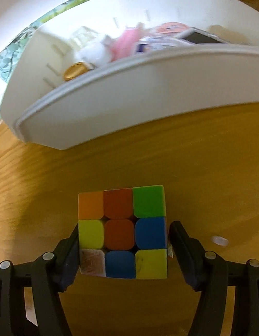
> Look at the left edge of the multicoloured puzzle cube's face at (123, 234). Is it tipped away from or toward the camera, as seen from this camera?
away
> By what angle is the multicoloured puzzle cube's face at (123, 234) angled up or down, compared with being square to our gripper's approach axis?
28° up
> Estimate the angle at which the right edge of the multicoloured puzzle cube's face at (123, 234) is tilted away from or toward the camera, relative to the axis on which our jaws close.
13° toward
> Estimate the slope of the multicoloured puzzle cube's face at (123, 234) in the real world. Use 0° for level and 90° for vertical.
6°
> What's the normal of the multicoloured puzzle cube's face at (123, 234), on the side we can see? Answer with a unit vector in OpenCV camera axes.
x=-0.22, y=-0.31, z=-0.92
